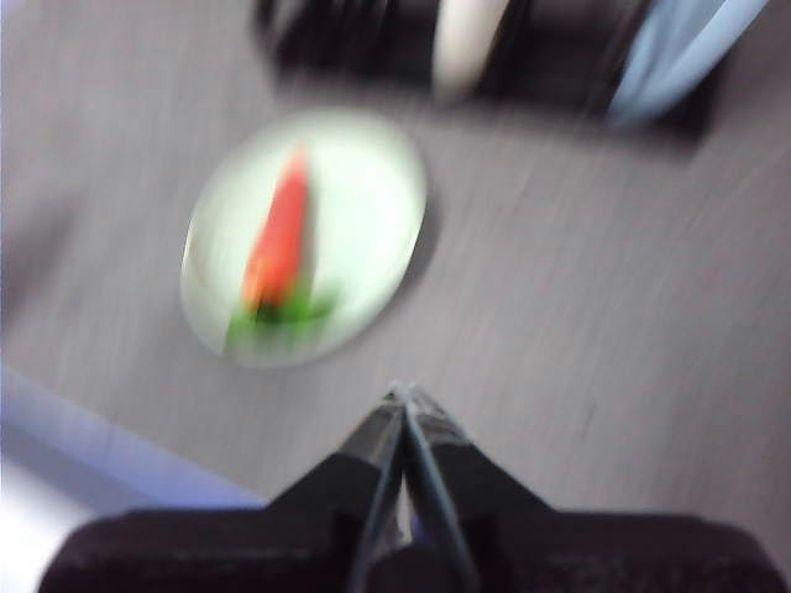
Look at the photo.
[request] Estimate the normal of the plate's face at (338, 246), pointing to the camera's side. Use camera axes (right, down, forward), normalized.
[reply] (-0.21, -0.48, -0.85)
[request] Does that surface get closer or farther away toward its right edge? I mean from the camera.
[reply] Closer
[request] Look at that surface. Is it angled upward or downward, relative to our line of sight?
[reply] Up
